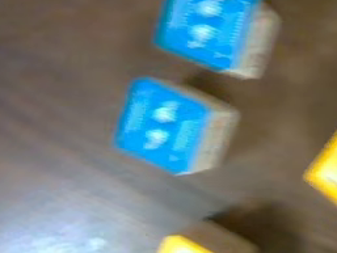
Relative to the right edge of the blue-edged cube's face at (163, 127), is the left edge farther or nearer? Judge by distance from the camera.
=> farther
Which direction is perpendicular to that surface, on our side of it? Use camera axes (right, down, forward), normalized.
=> [-0.45, 0.01, -0.89]
